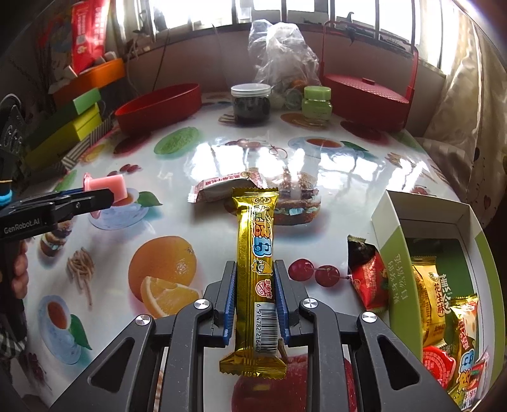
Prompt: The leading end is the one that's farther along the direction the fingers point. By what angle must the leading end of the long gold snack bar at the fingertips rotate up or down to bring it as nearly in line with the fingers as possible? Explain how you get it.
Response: Ends: upper x=256, y=188; lower x=254, y=378
Axis, lower to upper (right, down, forward): [0.01, -0.80, 0.61]
Fingers: [-0.01, -0.21, 0.98]
Result: turn it down by 41°

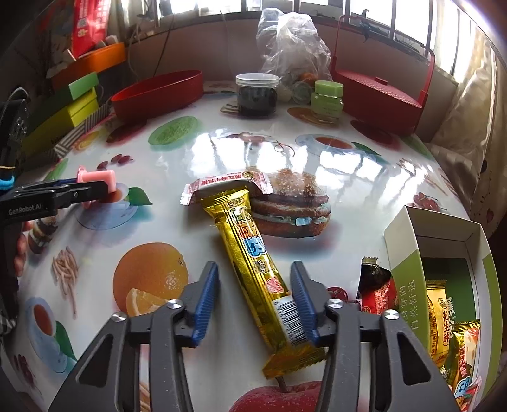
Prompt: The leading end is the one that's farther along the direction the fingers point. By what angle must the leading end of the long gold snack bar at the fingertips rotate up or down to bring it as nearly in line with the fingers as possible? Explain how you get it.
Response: Ends: upper x=221, y=191; lower x=301, y=370
Axis, lower to upper (right, down, forward): [-0.38, -0.72, 0.58]
Fingers: [-0.01, -0.21, 0.98]
Result: turn it down by 39°

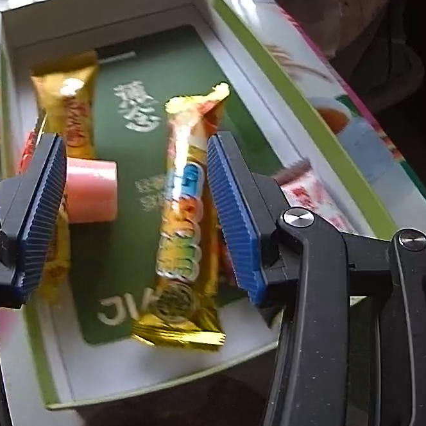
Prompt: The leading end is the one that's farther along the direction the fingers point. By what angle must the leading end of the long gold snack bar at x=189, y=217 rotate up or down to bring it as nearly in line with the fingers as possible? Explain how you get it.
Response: Ends: upper x=190, y=82; lower x=182, y=349
Axis, lower to upper (right, down, forward): [-0.02, -0.92, 0.40]
Fingers: [-0.18, -0.64, 0.75]
Result: turn it down by 27°

